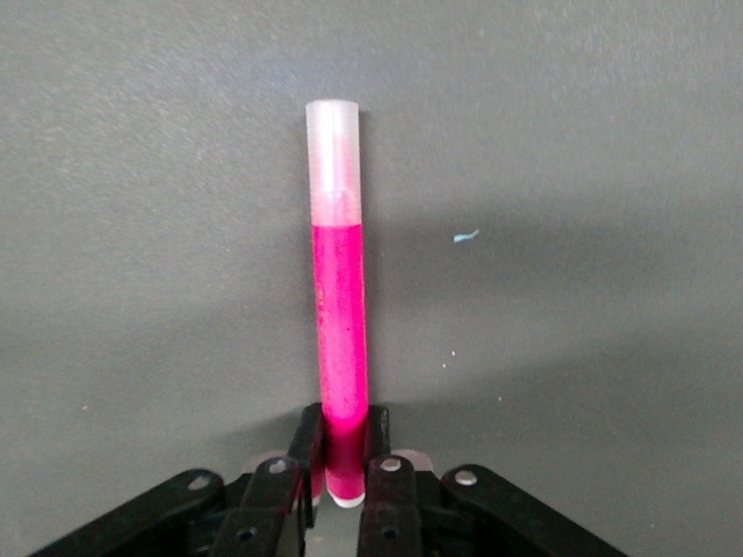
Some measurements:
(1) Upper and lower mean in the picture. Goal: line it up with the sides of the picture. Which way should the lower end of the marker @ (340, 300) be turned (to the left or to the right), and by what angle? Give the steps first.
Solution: Ends: lower (351, 506); upper (330, 100)
Result: Turn it 3 degrees left
